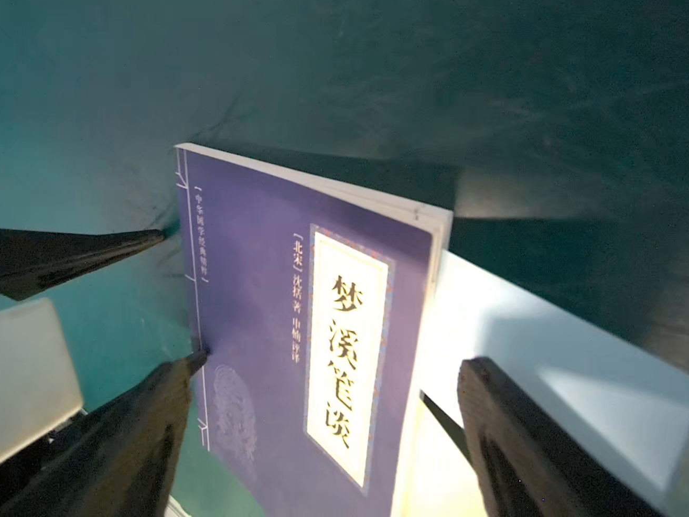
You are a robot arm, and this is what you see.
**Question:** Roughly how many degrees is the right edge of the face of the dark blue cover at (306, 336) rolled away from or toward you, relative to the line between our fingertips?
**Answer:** 34° toward me.

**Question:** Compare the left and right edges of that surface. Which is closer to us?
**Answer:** The right edge.

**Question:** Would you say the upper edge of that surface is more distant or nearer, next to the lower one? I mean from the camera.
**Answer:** Nearer.

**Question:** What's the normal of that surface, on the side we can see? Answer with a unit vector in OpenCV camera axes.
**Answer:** [-0.50, 0.39, -0.77]

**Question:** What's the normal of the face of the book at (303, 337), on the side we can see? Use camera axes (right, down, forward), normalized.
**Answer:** [-0.50, 0.39, -0.77]

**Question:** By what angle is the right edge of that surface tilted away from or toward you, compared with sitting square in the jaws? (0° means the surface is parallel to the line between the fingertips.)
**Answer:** 34° toward me.

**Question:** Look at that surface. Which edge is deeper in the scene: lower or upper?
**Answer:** The lower edge.

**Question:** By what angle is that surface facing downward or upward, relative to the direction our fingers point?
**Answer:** 8° upward.

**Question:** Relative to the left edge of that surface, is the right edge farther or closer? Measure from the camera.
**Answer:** Closer.

